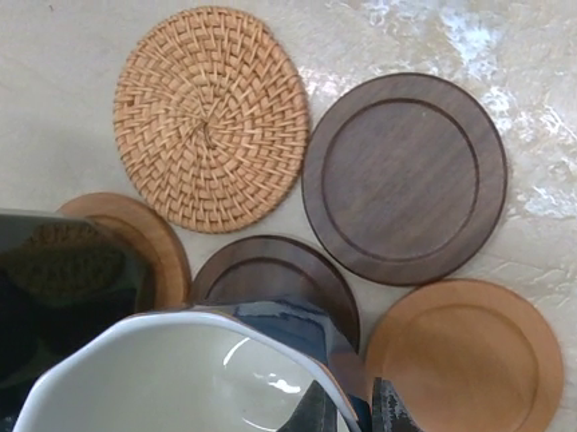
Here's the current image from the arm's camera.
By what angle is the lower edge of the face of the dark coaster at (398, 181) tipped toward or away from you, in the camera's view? toward me by 3 degrees
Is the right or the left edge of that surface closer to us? the right edge
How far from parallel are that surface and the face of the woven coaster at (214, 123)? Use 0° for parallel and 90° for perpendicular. 1 degree
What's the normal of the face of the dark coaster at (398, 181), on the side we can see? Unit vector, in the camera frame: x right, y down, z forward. (-0.37, 0.01, -0.93)
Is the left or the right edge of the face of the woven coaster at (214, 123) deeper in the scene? the left edge
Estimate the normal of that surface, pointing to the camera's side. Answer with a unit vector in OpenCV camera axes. (-0.34, 0.00, -0.94)
